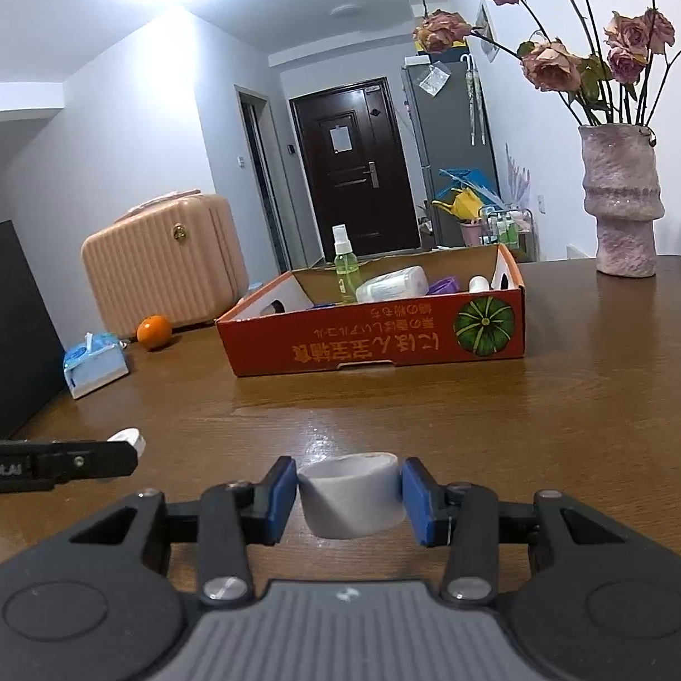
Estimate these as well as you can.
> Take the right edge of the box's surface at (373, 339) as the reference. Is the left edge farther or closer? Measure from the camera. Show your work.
Normal (right, down, forward): (-0.27, 0.44, -0.86)
Result: Farther.
